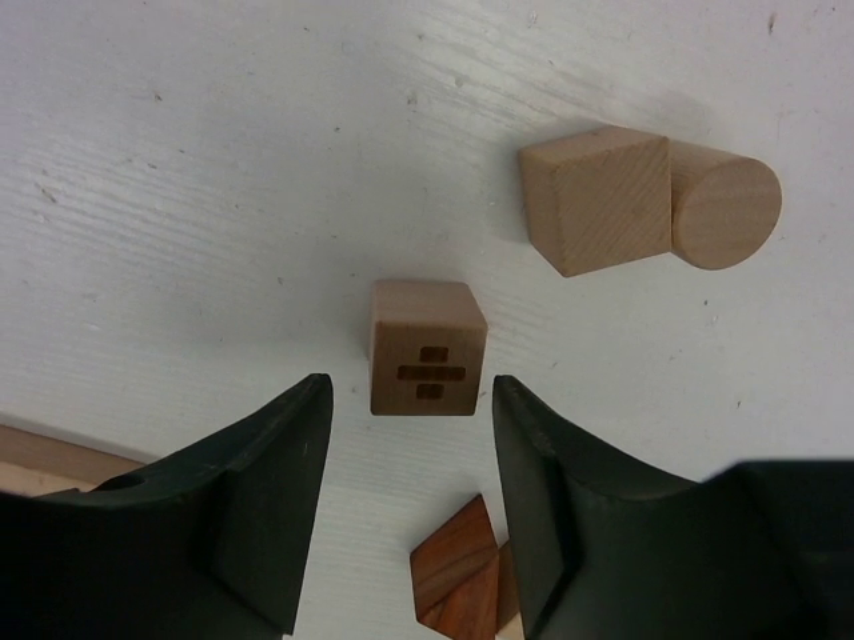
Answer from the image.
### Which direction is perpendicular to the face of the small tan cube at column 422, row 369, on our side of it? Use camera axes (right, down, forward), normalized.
[0.10, 0.43, -0.90]

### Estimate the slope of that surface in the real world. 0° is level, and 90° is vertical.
1 deg

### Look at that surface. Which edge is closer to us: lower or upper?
The upper edge

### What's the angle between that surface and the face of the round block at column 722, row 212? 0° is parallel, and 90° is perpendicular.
2 deg

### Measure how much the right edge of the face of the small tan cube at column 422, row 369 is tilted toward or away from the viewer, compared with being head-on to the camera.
Away from the viewer by 6 deg

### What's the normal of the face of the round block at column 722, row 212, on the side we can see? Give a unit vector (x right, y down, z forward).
[0.11, 0.39, -0.91]

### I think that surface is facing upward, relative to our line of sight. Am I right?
No

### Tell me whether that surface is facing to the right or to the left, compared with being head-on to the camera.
To the right

